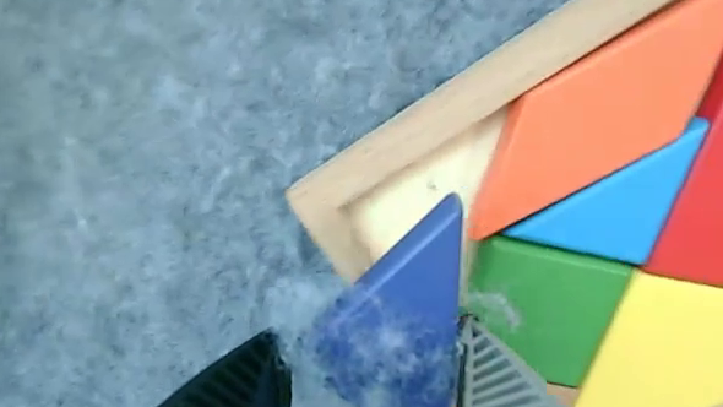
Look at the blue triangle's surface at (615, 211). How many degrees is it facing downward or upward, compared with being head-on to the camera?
20 deg down
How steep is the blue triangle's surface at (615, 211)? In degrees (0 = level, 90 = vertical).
1 deg
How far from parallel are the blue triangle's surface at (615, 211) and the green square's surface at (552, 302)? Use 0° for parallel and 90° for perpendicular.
3 deg
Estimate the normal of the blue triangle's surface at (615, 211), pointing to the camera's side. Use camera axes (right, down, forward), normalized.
x=0.02, y=0.30, z=-0.95
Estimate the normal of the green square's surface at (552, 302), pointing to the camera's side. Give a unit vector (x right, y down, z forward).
x=-0.02, y=0.33, z=-0.94
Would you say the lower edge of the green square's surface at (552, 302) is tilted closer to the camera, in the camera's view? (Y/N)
N
